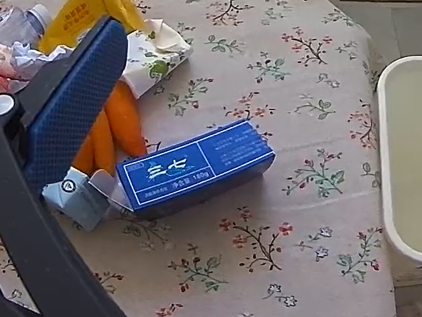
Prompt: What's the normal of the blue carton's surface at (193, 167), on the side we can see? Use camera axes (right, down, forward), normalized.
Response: (-0.11, -0.42, -0.90)

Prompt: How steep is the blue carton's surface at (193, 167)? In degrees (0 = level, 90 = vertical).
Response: 2°

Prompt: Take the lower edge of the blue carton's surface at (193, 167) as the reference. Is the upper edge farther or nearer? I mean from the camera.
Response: farther

